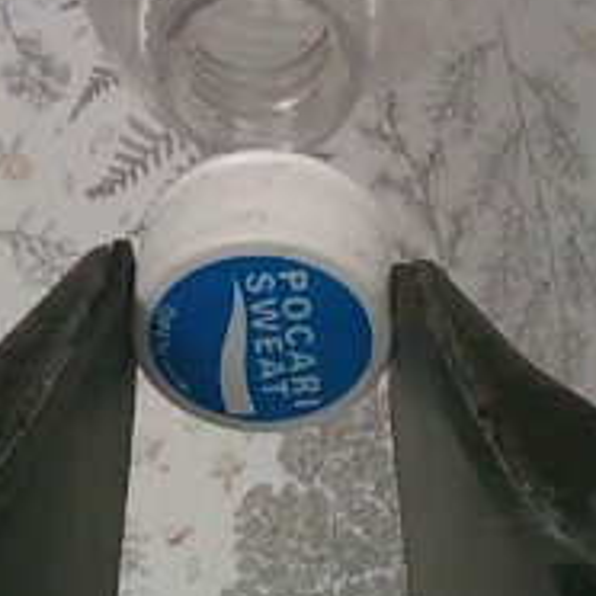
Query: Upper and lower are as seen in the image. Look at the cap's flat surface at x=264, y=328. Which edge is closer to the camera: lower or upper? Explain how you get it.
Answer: Normal (right, down, forward): [0.03, 0.55, -0.84]
Result: Upper
